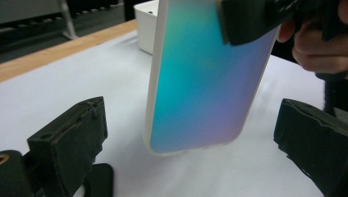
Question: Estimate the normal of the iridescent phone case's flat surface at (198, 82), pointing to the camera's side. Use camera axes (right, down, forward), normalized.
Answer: (0.31, 0.52, -0.80)

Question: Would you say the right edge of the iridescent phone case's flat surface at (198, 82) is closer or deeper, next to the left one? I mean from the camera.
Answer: Deeper

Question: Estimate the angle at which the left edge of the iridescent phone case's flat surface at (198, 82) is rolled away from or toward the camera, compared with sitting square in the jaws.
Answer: Toward the camera by 18 deg

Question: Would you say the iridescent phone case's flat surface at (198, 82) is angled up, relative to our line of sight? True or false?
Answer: False

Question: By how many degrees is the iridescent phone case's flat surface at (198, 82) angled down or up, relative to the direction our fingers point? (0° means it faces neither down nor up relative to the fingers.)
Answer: Down by 15 deg

